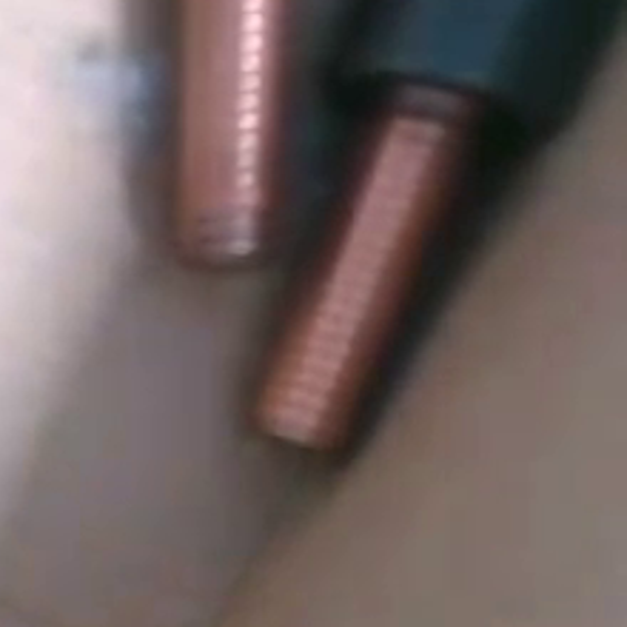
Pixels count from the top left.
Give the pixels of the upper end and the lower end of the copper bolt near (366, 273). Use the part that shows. (450, 91) and (288, 440)
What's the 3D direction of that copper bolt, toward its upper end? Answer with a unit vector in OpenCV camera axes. x=0.37, y=-0.92, z=0.10
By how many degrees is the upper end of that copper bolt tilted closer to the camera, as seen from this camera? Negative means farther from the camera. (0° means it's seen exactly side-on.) -8
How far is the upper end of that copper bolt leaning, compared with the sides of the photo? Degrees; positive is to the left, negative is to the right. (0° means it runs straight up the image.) -25
